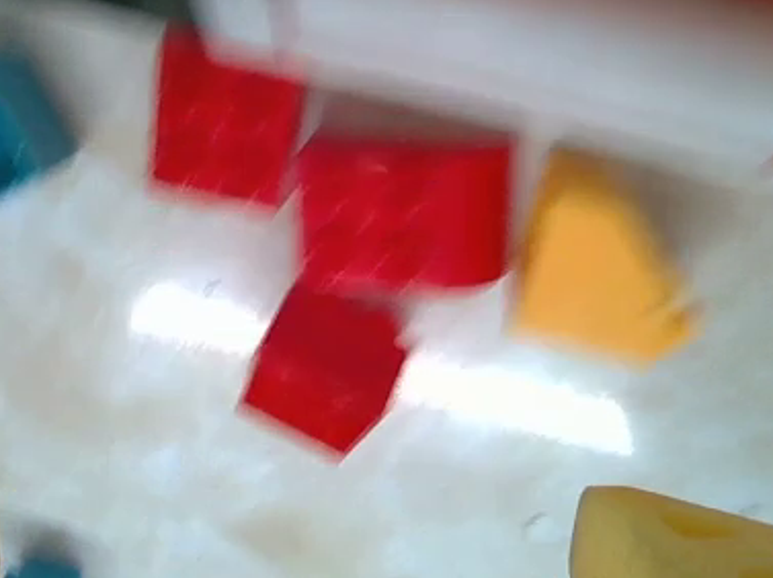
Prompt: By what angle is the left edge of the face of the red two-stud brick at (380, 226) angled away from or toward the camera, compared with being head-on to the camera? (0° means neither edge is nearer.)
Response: 6° away.

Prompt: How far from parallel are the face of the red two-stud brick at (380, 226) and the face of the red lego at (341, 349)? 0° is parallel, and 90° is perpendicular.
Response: 54°.

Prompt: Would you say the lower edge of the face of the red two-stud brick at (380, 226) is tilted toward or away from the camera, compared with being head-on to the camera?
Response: Away.

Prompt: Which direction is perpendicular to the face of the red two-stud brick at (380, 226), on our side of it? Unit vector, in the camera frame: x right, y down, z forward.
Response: x=-0.10, y=0.36, z=-0.93

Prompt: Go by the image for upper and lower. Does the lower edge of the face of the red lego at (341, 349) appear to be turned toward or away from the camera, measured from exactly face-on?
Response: Toward.

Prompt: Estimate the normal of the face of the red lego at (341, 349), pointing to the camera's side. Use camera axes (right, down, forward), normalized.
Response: x=0.27, y=-0.46, z=-0.84

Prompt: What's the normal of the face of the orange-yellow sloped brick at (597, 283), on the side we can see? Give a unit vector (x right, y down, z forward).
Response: x=-0.16, y=0.41, z=-0.90

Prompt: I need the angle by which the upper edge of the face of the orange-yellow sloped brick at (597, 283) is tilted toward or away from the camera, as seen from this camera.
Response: 24° toward.

